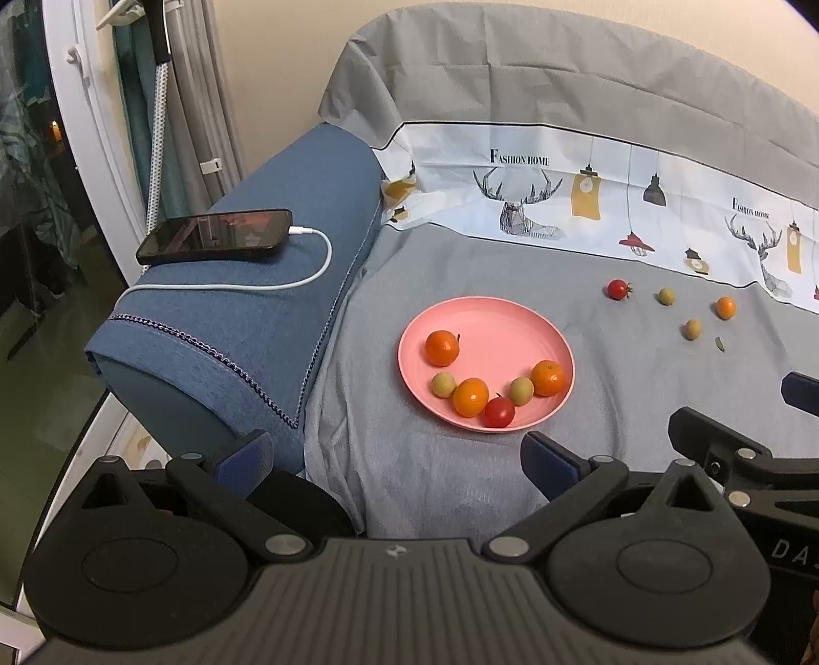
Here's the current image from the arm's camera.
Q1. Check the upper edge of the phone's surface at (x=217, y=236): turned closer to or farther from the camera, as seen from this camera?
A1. Farther

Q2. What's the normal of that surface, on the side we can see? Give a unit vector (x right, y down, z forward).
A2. [0.08, -0.68, -0.73]

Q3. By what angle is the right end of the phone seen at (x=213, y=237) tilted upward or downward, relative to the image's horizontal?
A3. 6 degrees up

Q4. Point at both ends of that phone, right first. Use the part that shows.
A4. (x=292, y=231) and (x=135, y=247)

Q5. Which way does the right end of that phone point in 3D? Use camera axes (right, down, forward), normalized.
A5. [0.99, -0.03, 0.14]

